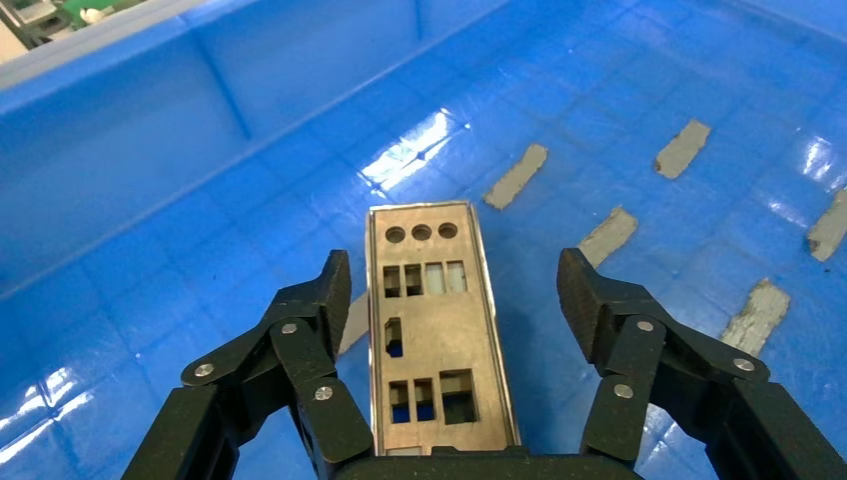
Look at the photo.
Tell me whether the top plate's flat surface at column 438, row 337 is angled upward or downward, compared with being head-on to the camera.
upward
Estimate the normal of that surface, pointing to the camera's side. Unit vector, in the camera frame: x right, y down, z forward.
(-0.04, -0.57, -0.82)
